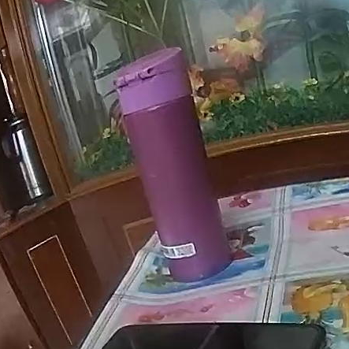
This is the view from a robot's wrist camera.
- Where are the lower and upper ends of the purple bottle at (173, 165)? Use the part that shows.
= (206, 277) and (144, 54)
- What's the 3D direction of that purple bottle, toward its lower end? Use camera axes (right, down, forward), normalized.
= (0.29, 0.94, 0.19)
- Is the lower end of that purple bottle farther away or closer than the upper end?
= farther away
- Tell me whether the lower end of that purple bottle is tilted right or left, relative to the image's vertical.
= right
